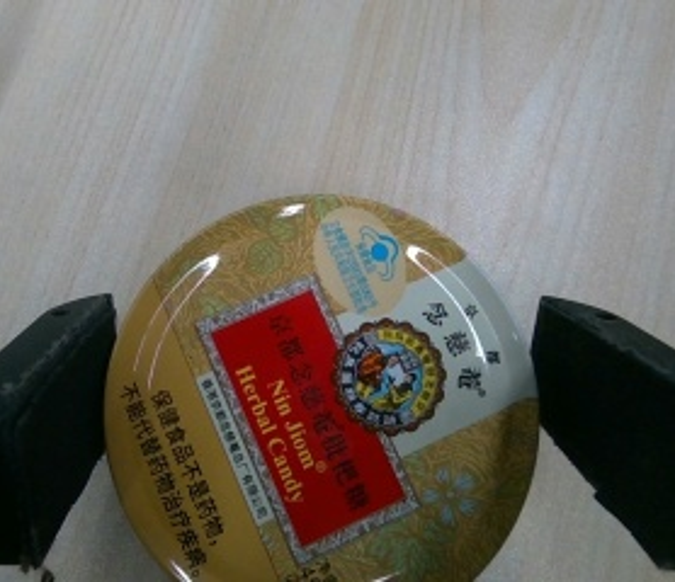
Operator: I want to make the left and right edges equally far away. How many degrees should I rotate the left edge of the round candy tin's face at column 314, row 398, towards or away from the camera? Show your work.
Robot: Normal (right, down, forward): (0.15, -0.16, -0.98)
Result: Turn it 6° away from the camera.
